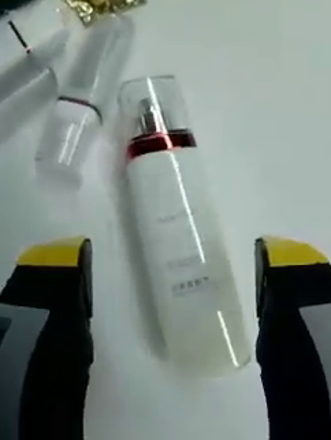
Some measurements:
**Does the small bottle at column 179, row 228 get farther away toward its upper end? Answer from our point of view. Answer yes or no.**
yes

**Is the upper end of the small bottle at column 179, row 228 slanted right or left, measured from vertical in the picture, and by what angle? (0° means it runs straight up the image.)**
left by 12 degrees

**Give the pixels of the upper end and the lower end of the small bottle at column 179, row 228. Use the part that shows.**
column 149, row 77 and column 211, row 375

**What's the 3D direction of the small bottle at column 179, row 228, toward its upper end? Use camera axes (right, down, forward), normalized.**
[-0.18, -0.97, 0.14]

